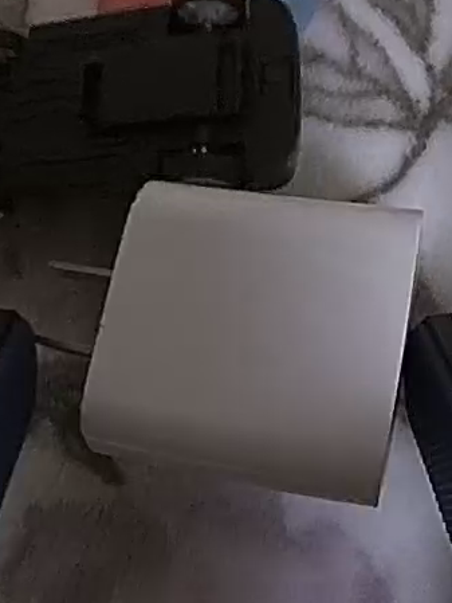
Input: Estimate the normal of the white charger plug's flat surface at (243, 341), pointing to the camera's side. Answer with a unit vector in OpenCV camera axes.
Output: x=-0.17, y=-0.22, z=-0.96
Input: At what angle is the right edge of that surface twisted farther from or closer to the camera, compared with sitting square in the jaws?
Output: 11° closer
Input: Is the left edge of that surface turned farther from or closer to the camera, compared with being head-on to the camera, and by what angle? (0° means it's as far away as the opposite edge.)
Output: 9° farther
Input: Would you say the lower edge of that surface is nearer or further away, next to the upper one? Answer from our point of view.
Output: nearer
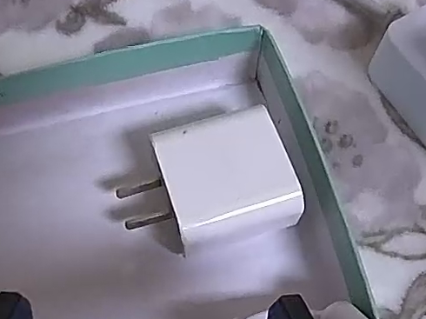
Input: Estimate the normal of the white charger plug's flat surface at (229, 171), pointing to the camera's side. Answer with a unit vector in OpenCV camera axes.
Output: x=0.06, y=-0.41, z=-0.91
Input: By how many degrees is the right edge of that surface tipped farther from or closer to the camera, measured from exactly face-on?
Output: 6° farther
